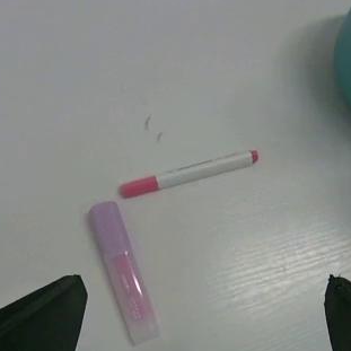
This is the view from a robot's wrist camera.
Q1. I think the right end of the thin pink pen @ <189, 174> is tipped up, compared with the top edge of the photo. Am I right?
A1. Yes

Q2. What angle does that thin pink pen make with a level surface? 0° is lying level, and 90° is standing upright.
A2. 0°

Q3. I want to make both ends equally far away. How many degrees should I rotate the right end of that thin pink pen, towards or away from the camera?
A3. Turn it towards the camera by 8°

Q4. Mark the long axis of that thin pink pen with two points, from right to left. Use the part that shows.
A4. <258, 155> and <119, 194>

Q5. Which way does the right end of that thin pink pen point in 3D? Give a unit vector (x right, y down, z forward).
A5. [0.96, -0.27, 0.10]

